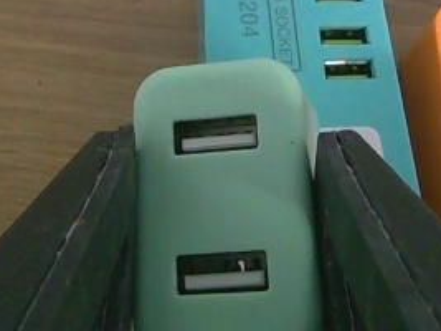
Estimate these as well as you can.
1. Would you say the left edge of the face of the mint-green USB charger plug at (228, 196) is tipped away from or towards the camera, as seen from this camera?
Away
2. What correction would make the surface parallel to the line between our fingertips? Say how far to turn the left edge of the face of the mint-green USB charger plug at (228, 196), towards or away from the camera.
Turn it towards the camera by 8°
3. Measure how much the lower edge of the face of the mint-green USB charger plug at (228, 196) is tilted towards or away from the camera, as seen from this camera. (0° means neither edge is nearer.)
Towards by 6°
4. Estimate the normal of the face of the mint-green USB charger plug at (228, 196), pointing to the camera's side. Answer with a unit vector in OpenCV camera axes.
[-0.15, -0.15, -0.98]
